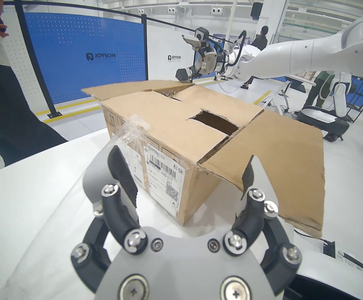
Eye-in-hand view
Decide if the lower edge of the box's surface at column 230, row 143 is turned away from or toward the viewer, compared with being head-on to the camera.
toward
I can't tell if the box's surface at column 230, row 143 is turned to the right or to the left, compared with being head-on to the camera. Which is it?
right
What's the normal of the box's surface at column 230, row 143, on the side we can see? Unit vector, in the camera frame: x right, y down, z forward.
(0.09, -0.76, -0.64)
